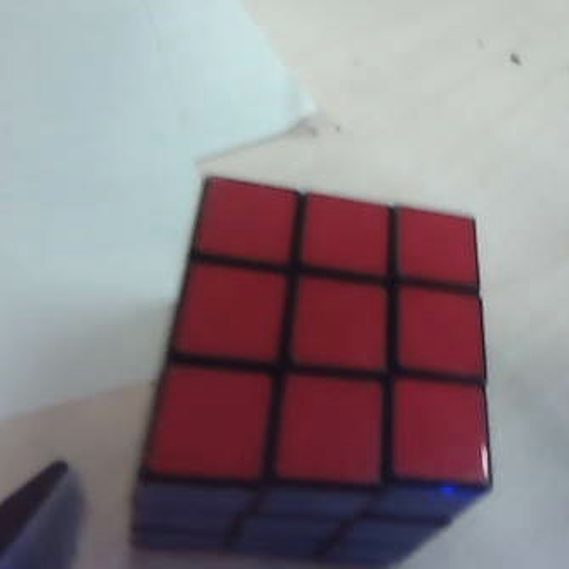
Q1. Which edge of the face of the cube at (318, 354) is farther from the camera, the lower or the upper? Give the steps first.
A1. Normal (right, down, forward): (0.15, -0.46, -0.88)
Result: upper

